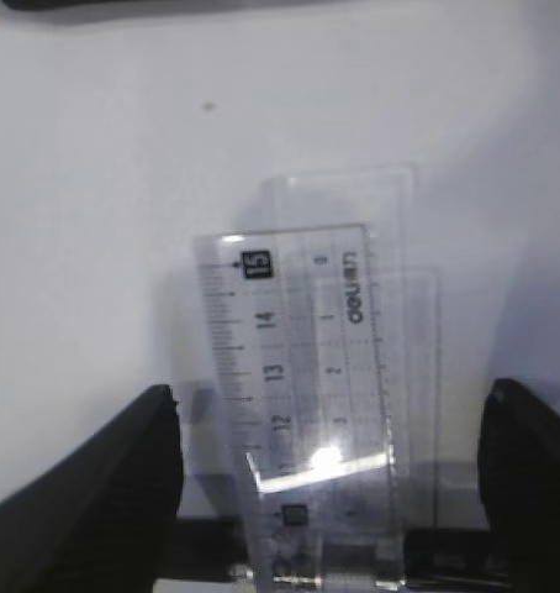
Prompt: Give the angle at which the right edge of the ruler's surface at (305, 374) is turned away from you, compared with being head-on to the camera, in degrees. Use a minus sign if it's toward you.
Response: -7

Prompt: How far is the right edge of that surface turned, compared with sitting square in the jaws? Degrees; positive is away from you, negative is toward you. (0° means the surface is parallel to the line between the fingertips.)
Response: -5

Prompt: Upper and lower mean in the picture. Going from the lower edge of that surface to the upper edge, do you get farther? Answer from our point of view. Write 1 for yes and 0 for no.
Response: 0

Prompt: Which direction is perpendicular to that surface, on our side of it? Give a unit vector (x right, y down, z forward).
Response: [-0.14, 0.39, -0.91]

